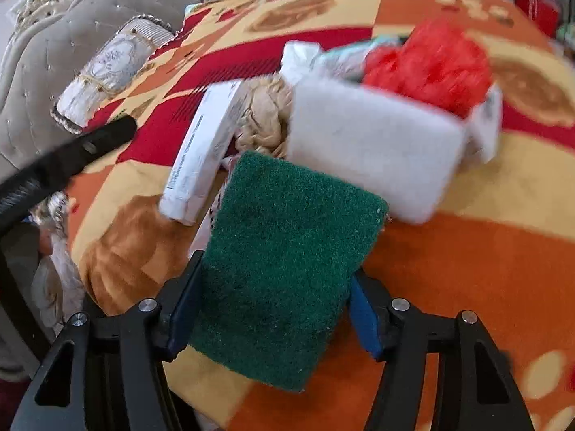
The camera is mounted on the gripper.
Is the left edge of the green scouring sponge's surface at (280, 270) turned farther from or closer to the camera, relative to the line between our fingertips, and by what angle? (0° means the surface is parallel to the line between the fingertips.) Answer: 13° farther from the camera
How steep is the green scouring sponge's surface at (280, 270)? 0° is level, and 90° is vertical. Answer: 25°
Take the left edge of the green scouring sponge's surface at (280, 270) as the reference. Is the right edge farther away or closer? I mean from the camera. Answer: closer
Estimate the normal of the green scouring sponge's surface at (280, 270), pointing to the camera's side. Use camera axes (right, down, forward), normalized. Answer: [-0.14, -0.06, -0.99]
